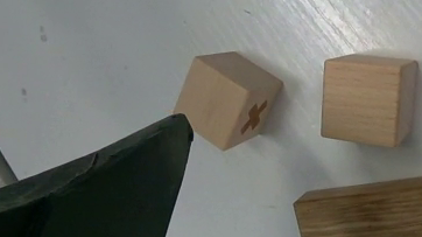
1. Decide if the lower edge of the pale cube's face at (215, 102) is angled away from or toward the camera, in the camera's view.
Away
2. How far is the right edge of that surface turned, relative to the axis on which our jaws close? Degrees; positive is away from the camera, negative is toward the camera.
-20
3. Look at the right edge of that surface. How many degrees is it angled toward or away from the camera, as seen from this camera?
36 degrees toward
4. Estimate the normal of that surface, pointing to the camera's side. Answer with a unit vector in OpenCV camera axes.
(-0.58, 0.18, -0.79)
